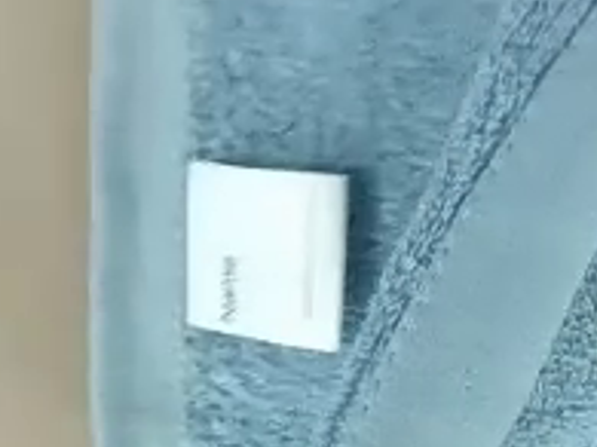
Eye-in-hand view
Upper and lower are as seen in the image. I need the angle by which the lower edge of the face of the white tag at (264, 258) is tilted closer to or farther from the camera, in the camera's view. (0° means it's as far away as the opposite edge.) Farther by 18°.
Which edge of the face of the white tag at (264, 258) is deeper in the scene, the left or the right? Left.
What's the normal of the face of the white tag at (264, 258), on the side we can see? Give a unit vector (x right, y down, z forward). (-0.24, 0.27, -0.93)
